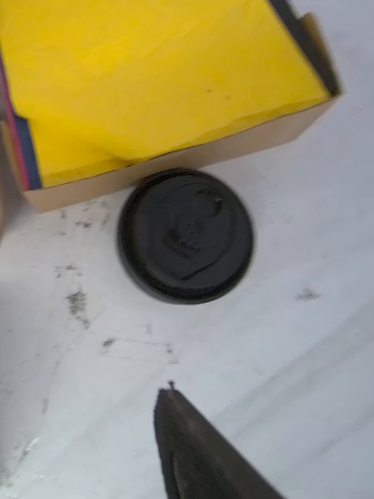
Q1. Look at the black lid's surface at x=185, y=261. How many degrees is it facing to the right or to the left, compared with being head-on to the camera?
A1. 15 degrees to the right

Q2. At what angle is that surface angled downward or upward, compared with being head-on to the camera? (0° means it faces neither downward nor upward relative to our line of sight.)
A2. 7 degrees upward

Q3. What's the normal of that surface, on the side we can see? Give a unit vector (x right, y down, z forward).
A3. (0.25, -0.14, -0.96)

